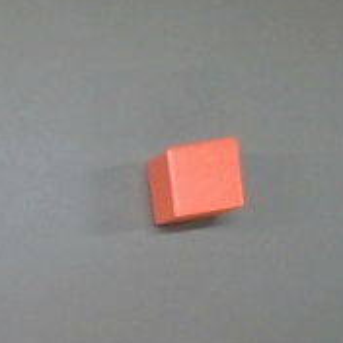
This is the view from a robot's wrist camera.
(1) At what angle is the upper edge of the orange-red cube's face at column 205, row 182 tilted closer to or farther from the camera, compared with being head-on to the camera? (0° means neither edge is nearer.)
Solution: Farther by 7°
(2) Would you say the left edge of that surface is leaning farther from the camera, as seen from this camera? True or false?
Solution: False
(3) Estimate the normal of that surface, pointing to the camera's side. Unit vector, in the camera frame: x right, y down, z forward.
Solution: (0.22, -0.13, -0.97)
